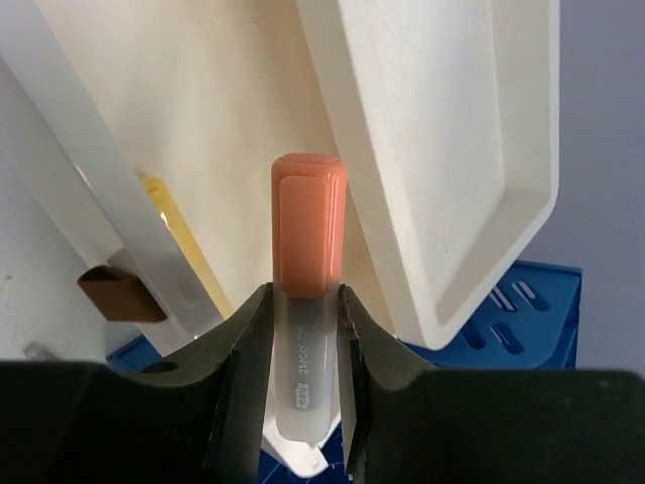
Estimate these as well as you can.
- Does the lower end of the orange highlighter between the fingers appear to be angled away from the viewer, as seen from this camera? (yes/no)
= Yes.
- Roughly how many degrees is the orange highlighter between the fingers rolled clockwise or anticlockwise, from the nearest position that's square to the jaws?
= 2 degrees clockwise.
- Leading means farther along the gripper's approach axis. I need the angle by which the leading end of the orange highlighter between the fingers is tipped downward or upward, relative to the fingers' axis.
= 65 degrees up.
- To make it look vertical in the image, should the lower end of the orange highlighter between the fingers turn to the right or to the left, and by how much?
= Turn it 1 degree right.
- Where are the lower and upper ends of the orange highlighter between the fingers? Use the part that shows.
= (302,442) and (306,154)
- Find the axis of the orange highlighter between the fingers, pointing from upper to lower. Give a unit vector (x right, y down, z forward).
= [-0.03, 0.91, 0.42]
